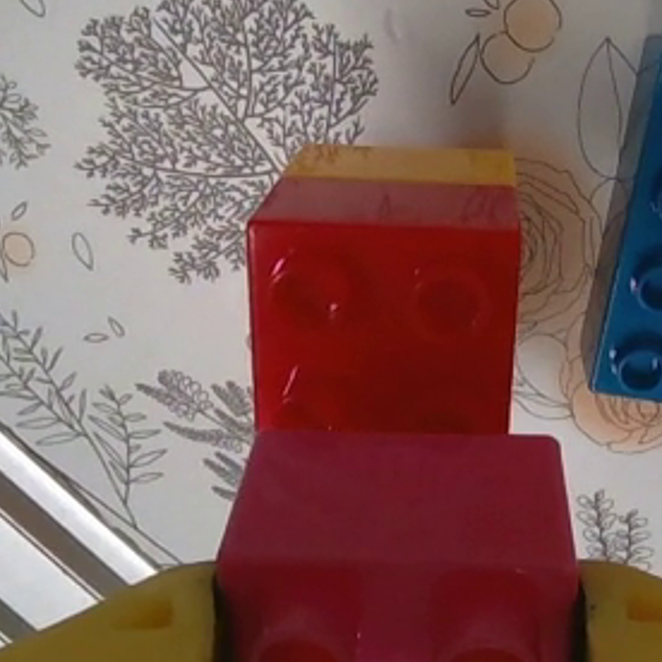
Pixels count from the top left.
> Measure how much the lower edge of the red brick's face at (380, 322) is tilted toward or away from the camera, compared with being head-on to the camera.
Away from the camera by 17 deg.
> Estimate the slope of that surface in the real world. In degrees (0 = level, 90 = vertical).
8 deg.
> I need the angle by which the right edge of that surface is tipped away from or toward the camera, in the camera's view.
Toward the camera by 3 deg.
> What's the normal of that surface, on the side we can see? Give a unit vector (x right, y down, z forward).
[-0.10, 0.31, -0.95]
